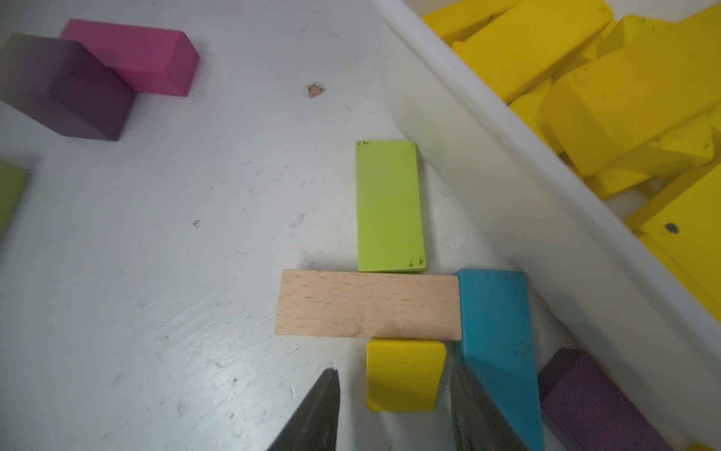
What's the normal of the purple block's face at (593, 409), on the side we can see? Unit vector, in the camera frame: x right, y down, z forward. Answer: (-0.04, -0.31, -0.95)
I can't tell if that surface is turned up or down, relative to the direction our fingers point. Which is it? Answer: Up
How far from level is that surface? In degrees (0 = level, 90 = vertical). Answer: 2 deg
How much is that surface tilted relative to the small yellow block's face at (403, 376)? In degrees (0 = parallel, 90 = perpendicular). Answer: 34 deg
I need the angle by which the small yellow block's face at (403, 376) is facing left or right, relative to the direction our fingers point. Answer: 0 deg
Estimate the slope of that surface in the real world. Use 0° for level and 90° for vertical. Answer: 34 deg
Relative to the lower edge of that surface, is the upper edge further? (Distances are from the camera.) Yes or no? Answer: No
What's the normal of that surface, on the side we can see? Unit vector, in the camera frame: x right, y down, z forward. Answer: (-0.07, 0.27, -0.96)
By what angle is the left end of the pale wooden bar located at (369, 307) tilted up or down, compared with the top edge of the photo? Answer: Up by 2 deg
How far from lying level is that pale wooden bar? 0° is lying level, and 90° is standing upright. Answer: 1 deg
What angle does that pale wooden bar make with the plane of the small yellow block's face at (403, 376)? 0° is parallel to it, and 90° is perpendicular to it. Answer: 1 deg
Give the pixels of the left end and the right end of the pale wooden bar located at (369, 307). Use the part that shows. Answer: (277, 304) and (461, 310)
